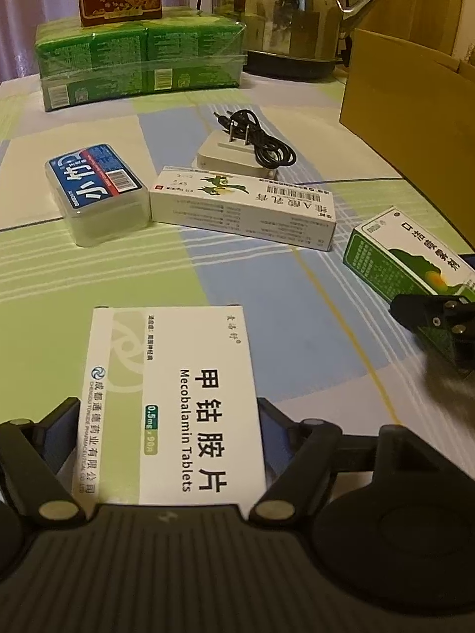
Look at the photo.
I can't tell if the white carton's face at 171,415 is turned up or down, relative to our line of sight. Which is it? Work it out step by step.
Normal (right, down, forward): [0.10, -0.62, -0.77]
Result: Up
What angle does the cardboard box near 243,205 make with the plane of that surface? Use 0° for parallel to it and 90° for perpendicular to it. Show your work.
Ends: right 335,226; left 149,190
Axis, left to right (right, down, forward): [0.98, 0.22, 0.00]
Other normal: [0.10, -0.62, -0.77]
Result: 2°
